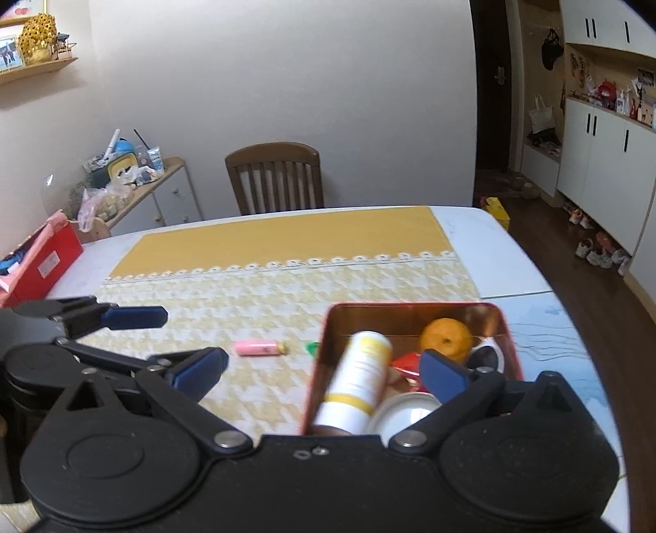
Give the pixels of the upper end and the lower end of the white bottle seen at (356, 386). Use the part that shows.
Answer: (377, 332) and (333, 438)
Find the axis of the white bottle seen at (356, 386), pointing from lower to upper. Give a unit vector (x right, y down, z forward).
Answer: x=0.38, y=-0.58, z=0.72
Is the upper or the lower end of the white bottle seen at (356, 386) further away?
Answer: the upper end
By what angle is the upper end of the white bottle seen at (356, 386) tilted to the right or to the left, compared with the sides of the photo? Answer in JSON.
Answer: {"direction": "right", "degrees": 23}
